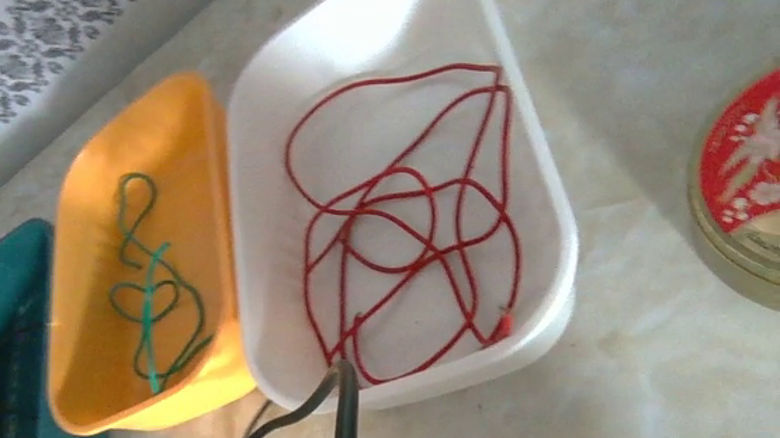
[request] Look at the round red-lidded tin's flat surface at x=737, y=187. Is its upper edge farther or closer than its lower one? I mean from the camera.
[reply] farther
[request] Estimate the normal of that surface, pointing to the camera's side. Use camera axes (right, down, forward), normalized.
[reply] (-0.46, -0.41, -0.78)
